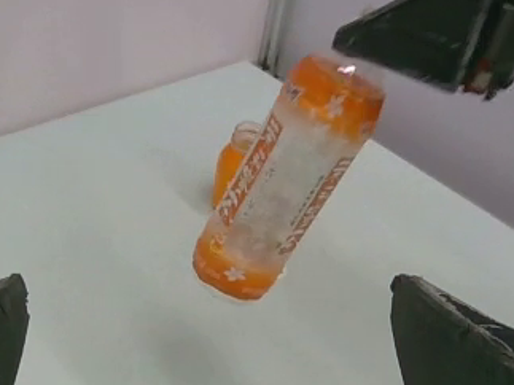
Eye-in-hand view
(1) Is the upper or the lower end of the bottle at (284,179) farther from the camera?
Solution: Lower
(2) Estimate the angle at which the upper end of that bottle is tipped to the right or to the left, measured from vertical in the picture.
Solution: 32° right
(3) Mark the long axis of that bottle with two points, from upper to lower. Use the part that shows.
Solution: (354,65) and (215,289)
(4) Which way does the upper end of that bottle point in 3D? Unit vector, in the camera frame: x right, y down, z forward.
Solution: [0.46, -0.76, -0.47]
